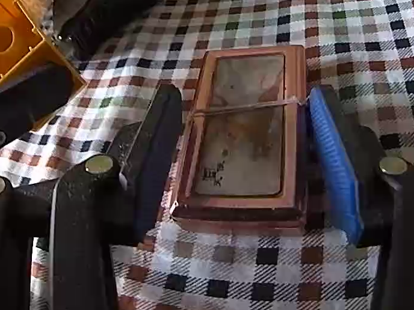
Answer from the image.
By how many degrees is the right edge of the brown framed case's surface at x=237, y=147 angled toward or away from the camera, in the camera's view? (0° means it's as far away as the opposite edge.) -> toward by 15 degrees
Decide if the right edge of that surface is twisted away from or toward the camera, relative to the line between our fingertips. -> toward
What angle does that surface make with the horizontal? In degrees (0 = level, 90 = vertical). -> 4 degrees
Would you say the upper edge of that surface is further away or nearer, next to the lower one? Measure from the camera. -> further away
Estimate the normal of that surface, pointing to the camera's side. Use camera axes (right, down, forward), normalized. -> [-0.30, -0.42, -0.85]
